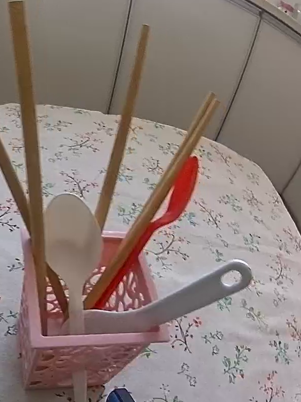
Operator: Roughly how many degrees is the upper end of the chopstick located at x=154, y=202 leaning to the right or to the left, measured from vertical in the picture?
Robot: 31 deg right
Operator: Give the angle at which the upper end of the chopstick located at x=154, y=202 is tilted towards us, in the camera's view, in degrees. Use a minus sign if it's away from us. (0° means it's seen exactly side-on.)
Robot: -7
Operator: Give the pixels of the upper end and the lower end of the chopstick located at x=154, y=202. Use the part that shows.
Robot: x=214, y=94 and x=85, y=309
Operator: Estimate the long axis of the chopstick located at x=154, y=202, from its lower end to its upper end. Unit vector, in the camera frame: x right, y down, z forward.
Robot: x=0.53, y=-0.84, z=0.09
